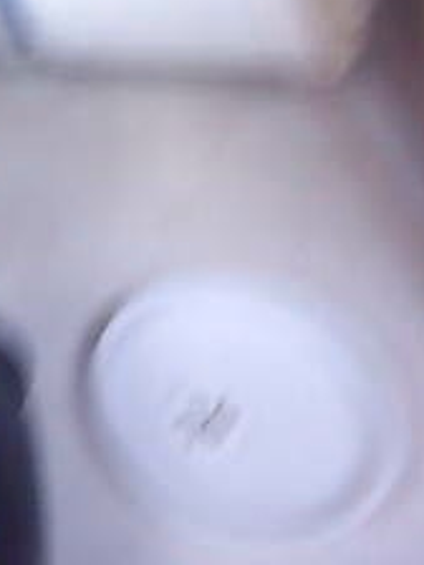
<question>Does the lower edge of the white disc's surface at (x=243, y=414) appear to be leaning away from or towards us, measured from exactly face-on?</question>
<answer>Towards.</answer>
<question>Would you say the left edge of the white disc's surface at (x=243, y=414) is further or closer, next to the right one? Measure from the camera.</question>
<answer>Closer.</answer>
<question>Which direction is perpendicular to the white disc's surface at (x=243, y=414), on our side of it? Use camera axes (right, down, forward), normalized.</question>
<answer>[0.18, -0.53, -0.83]</answer>
